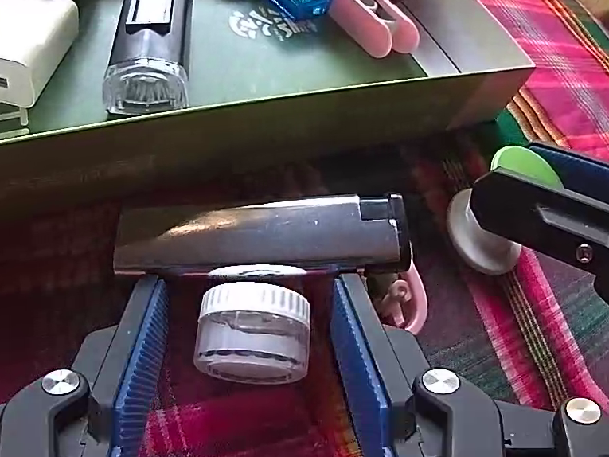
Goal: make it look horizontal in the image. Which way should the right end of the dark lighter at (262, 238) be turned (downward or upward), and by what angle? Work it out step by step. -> Ends: right (411, 228); left (112, 242)
Result: turn it 3 deg down
